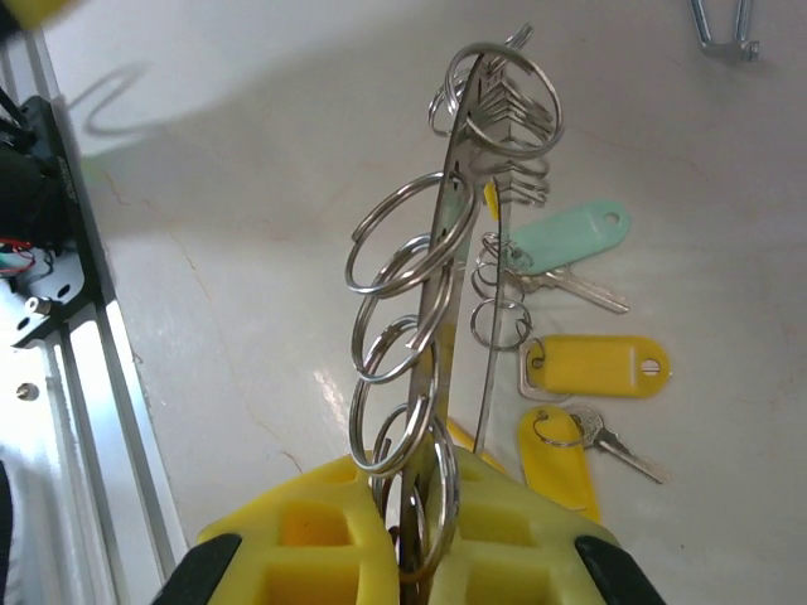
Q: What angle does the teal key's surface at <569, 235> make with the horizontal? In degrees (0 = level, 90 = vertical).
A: 0 degrees
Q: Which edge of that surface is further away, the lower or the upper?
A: upper
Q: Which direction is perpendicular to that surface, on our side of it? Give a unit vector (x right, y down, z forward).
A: (-0.35, -0.28, -0.89)
